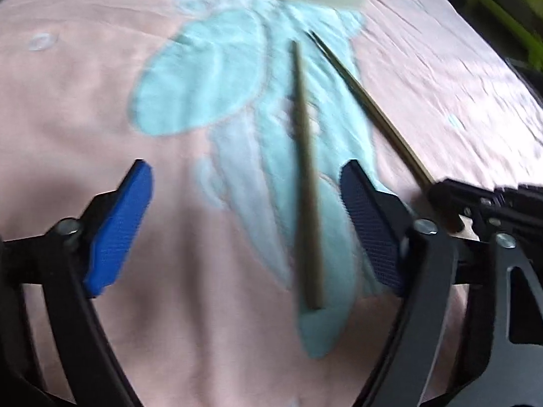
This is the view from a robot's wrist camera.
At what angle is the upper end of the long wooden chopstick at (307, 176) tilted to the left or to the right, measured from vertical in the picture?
3 deg to the left
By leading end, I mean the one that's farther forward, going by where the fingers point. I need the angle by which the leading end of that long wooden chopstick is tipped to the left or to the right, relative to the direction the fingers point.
5 deg to the right
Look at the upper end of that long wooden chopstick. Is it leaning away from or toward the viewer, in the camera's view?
away from the viewer
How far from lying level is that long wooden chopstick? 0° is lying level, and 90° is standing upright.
1 deg
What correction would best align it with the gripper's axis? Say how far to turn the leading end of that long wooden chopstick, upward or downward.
turn it 26 deg downward
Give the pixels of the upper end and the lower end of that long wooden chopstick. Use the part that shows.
(295, 40) and (310, 310)
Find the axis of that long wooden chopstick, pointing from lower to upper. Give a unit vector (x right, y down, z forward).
(0.02, -0.89, 0.45)
